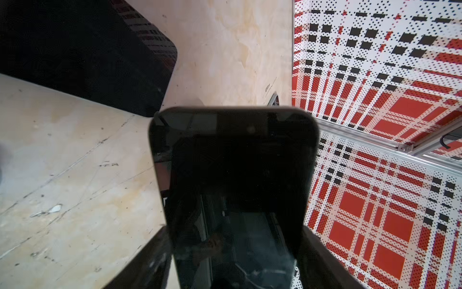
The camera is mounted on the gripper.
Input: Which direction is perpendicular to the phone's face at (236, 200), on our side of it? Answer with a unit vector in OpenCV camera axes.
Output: (-0.04, 0.34, -0.94)
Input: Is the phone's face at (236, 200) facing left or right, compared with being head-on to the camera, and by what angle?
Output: 1° left
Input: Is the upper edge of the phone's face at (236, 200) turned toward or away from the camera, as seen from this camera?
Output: toward
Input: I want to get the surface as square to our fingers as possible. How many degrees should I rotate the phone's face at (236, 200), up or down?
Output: turn it 7° down
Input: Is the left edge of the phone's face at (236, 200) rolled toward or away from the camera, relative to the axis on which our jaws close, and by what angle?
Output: 2° away
